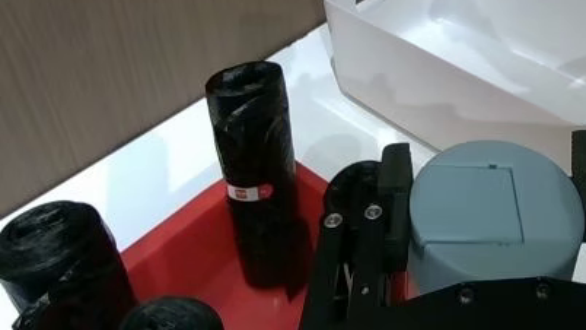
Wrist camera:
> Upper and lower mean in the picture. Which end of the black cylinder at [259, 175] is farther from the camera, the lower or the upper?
the lower end
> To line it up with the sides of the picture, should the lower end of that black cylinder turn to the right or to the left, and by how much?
turn it 10 degrees to the left
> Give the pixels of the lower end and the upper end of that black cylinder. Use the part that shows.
[280, 295] and [240, 64]
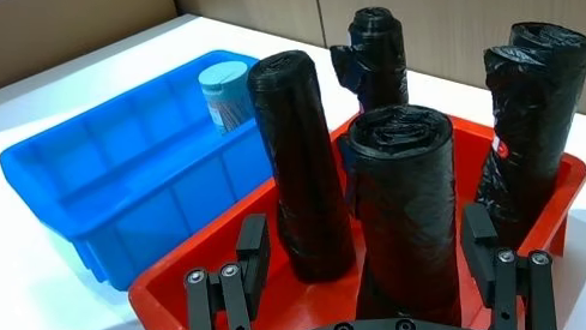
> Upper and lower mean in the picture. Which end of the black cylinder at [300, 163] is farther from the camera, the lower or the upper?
the lower end
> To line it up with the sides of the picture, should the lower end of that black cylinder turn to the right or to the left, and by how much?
turn it 13 degrees to the left
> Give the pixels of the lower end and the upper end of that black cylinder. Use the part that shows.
[328, 280] and [275, 54]
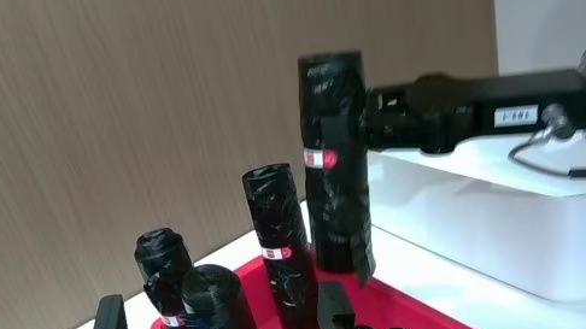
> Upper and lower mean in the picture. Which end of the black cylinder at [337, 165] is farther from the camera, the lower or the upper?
the lower end
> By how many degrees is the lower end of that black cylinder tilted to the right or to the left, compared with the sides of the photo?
3 degrees to the right
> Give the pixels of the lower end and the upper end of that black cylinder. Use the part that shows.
[343, 281] and [331, 53]
